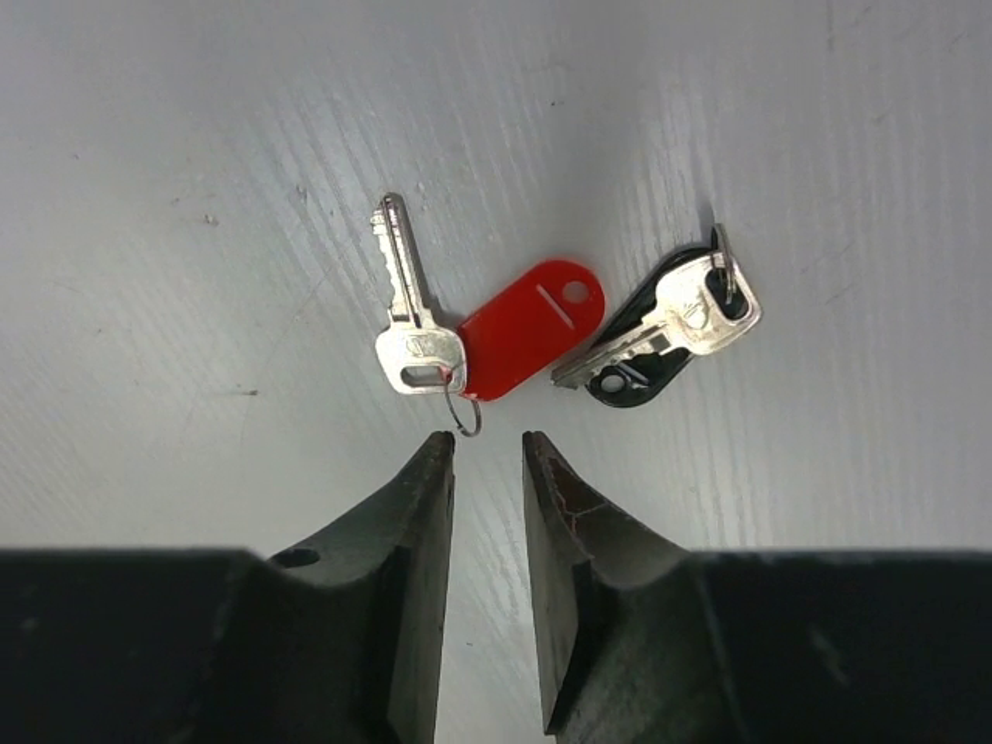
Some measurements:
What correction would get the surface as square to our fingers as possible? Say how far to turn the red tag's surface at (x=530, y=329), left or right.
turn it right by 8°
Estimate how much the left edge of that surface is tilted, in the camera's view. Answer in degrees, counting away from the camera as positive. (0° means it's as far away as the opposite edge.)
4
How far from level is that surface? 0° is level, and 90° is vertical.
3°
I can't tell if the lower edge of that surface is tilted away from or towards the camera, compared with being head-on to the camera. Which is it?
away from the camera
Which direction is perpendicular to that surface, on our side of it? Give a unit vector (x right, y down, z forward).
(-0.12, 0.46, -0.88)
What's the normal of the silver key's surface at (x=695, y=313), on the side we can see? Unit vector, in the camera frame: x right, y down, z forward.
(-0.13, 0.46, -0.88)
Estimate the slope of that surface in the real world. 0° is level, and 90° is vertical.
3°
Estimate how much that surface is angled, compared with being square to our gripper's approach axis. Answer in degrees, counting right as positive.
-9
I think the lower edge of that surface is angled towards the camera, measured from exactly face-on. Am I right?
no
